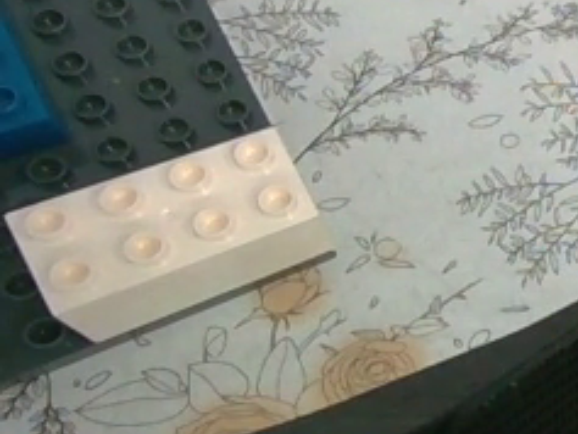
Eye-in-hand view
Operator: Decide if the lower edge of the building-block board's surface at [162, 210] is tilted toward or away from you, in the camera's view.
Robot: toward
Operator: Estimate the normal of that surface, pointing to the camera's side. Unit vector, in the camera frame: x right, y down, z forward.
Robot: x=-0.09, y=-0.23, z=-0.97
